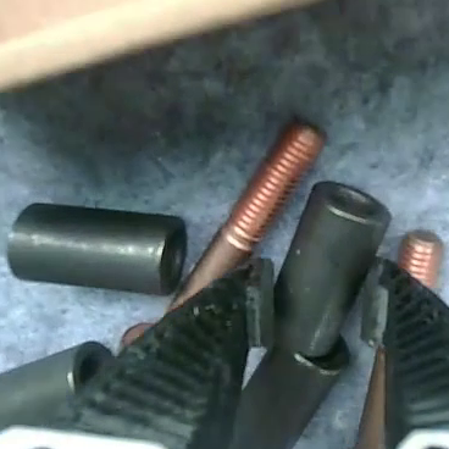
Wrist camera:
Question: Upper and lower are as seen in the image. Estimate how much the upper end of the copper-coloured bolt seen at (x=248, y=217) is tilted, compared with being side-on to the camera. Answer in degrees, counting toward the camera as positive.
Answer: 21

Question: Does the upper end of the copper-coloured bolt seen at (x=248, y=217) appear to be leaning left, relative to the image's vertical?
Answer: No.

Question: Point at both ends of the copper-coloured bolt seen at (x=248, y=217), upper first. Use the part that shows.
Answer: (x=313, y=126) and (x=178, y=314)

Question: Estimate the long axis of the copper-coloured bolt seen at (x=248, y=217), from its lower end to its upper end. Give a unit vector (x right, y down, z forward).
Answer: [0.53, -0.76, -0.38]

